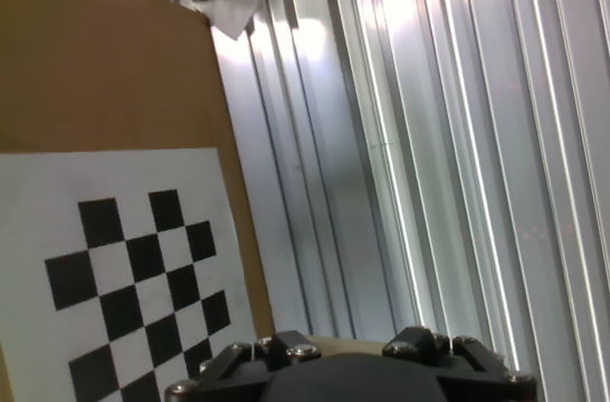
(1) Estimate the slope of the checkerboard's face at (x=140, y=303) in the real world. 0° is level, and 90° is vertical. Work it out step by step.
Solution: Normal (right, down, forward): (0.88, -0.17, -0.45)
Up: (-0.11, 0.06, -0.99)
Result: 70°
